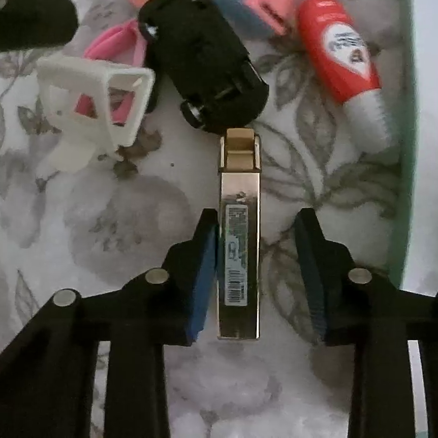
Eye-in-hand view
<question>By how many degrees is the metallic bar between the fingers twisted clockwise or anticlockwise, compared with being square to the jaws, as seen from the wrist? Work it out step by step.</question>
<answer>Ends: upper column 243, row 128; lower column 237, row 339
Axis, lower to upper (right, down, forward): x=0.04, y=-1.00, z=0.01
Fingers: x=0.11, y=-0.50, z=0.86
Result: 1 degree clockwise</answer>
